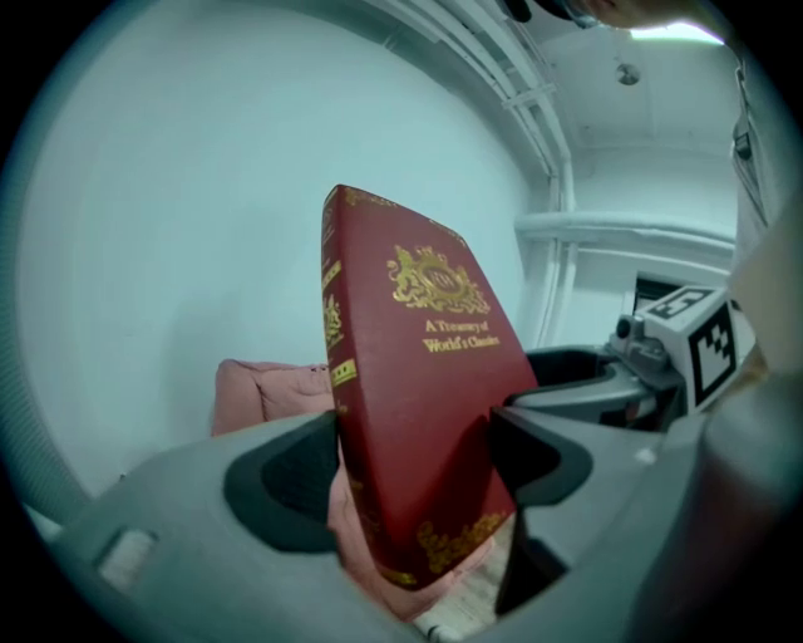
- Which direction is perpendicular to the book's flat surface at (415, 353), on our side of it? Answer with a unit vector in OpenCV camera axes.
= [0.49, -0.46, -0.74]
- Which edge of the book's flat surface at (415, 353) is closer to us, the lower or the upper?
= lower
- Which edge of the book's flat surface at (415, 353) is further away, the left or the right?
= right
